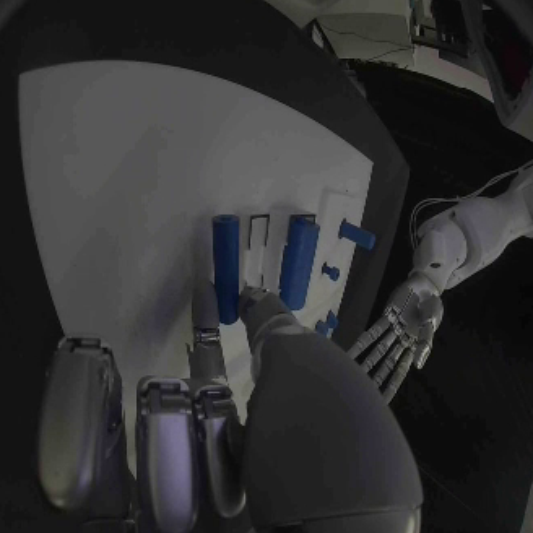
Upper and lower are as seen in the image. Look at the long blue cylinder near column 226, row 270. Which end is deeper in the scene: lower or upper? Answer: Lower
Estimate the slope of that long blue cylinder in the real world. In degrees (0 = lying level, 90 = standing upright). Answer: 1°
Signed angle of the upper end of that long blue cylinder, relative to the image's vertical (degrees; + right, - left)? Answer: -3
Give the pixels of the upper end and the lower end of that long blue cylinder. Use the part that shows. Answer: column 223, row 215 and column 228, row 324
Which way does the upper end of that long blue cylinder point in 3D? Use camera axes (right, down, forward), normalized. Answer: x=0.04, y=-0.92, z=-0.38
